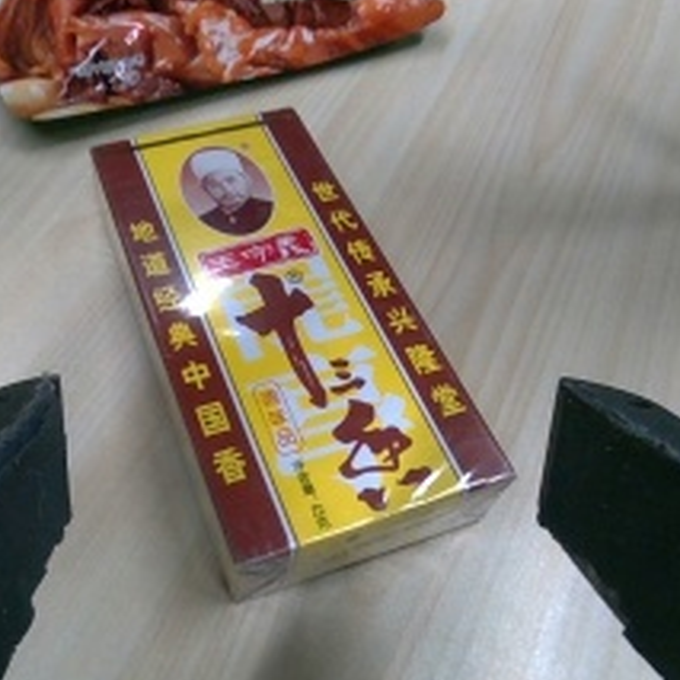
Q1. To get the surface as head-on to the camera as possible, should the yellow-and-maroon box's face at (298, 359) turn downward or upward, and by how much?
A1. Turn it downward by 34 deg

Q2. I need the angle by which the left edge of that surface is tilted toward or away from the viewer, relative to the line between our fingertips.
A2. Toward the viewer by 2 deg

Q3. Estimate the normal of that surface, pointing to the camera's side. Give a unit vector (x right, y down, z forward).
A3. (0.14, -0.58, -0.80)

